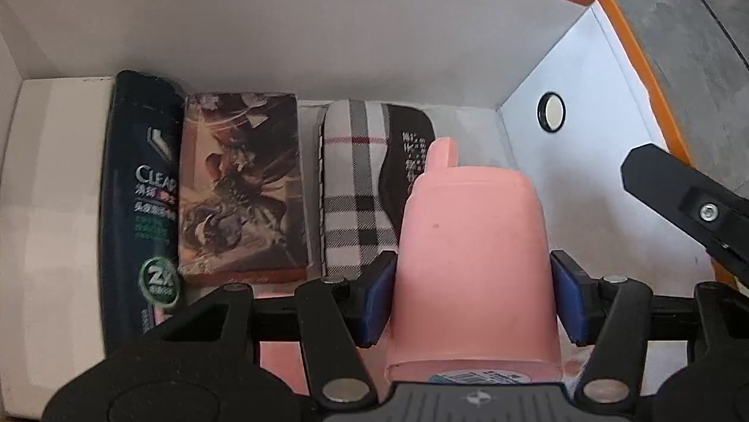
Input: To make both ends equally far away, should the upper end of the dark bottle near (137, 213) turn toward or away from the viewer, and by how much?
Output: turn it toward the viewer by 22°
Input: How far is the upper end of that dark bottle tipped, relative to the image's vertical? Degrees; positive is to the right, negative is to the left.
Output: 3
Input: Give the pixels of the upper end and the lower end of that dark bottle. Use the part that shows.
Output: (155, 74) and (139, 352)
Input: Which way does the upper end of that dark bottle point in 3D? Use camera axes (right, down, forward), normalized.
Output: [-0.13, -0.93, 0.34]
